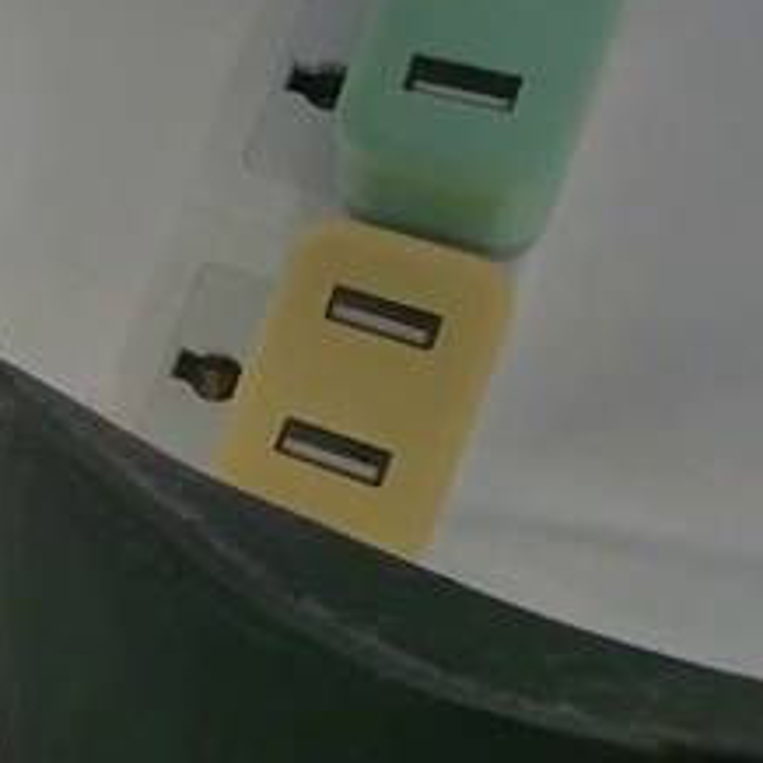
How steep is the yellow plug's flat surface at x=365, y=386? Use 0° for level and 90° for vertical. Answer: 2 degrees
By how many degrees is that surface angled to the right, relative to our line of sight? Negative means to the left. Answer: 0
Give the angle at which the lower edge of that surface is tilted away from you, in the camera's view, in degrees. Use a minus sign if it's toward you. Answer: -7
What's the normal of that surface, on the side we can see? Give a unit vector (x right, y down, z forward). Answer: (0.01, -0.13, -0.99)
